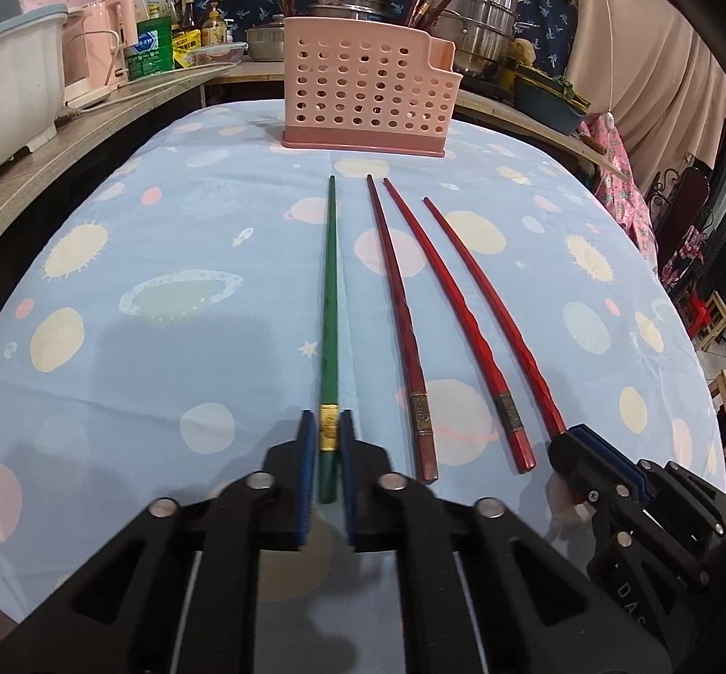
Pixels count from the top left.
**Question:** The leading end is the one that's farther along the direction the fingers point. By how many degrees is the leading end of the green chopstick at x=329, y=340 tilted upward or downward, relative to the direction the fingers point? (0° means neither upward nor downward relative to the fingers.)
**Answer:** upward by 40 degrees

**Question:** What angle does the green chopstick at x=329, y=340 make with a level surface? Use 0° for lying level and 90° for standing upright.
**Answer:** 0 degrees

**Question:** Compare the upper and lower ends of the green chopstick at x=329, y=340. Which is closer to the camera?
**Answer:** the lower end

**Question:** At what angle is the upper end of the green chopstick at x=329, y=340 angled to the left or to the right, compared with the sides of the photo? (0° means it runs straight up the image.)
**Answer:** to the right by 1 degree

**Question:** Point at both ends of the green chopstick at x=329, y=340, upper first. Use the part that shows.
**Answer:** x=331, y=175 and x=327, y=504

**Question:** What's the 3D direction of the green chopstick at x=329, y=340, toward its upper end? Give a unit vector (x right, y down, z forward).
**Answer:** [-0.05, -0.82, 0.57]

